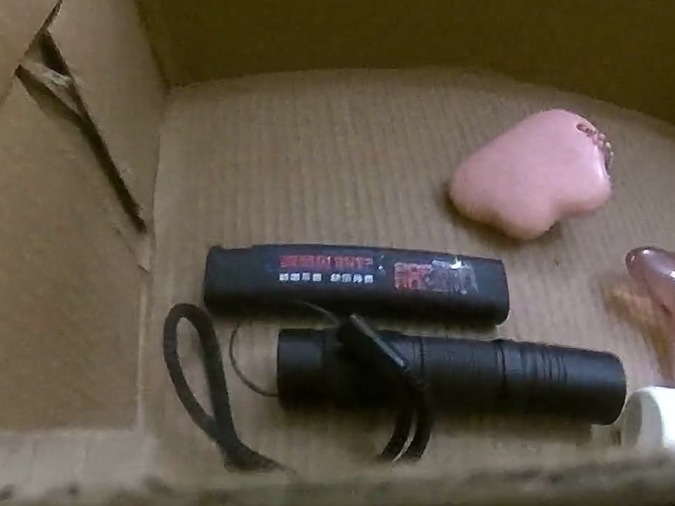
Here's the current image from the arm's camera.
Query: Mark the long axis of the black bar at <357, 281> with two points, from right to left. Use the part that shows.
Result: <511, 300> and <202, 277>
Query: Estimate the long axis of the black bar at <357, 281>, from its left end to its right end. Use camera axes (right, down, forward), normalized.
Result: x=1.00, y=0.07, z=0.03
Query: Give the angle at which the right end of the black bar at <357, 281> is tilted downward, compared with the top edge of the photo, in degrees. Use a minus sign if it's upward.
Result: 4
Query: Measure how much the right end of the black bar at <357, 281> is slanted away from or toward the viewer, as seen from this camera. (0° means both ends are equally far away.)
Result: away by 4°
